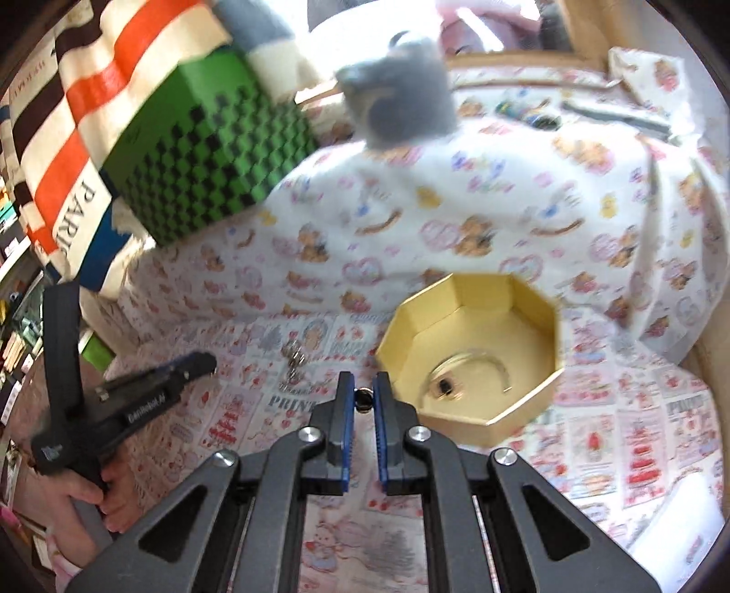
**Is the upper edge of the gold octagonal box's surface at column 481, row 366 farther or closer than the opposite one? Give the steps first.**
Normal (right, down, forward): (-0.37, -0.72, -0.59)
Result: farther

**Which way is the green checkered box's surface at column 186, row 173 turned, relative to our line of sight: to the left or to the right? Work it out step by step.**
Normal (right, down, forward): (-0.22, 0.73, -0.64)
Result: left

